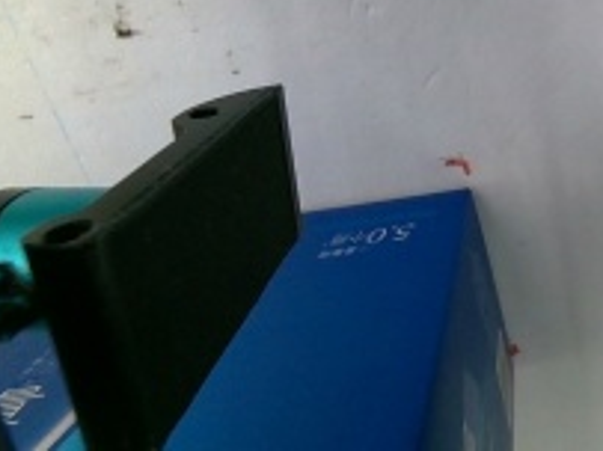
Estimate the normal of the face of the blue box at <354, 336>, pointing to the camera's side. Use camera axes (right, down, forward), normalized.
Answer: (-0.29, -0.84, -0.45)
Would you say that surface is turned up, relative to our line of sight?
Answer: Yes.
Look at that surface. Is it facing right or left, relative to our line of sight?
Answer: Left.
